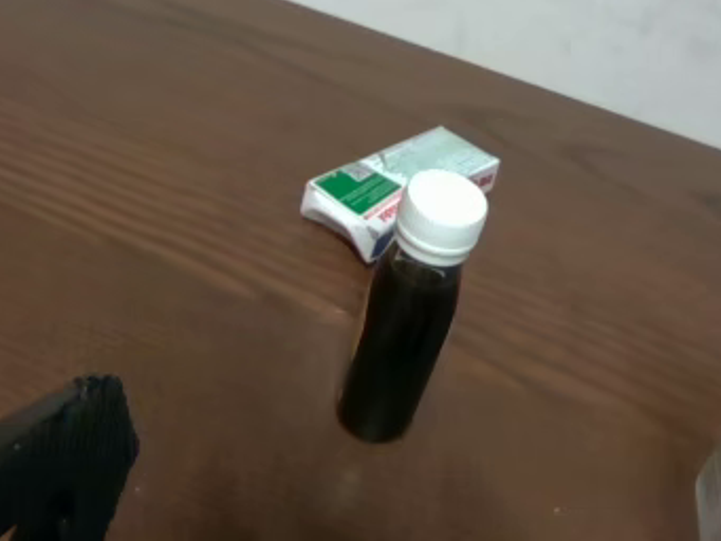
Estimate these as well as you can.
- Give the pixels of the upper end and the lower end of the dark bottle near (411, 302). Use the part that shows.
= (454, 173) and (365, 440)
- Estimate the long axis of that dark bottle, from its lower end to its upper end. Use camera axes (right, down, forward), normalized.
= (0.22, -0.80, -0.56)
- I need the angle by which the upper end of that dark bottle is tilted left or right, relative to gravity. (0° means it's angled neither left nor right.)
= Left by 1 deg.
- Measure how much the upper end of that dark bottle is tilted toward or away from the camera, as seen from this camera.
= Toward by 37 deg.
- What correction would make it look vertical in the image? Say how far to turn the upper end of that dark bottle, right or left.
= Turn it left by 18 deg.
